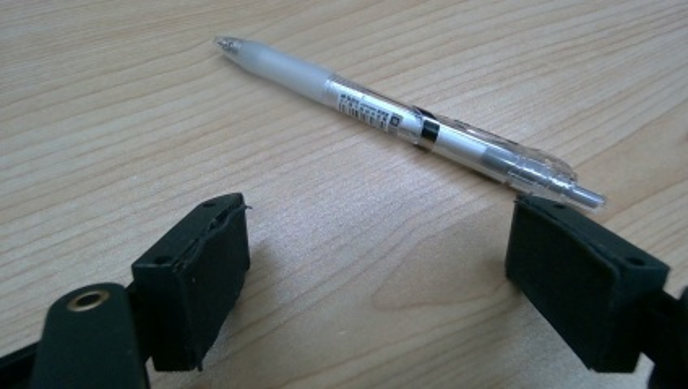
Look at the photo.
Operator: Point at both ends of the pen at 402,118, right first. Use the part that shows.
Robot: 605,202 and 214,42
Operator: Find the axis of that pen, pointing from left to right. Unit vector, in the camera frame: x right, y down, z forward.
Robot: x=0.87, y=0.42, z=-0.24
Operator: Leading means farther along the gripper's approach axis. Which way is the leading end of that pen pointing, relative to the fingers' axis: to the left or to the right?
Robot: to the left
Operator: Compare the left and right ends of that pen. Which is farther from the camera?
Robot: the left end
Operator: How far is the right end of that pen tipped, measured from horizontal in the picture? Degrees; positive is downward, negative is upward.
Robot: 22
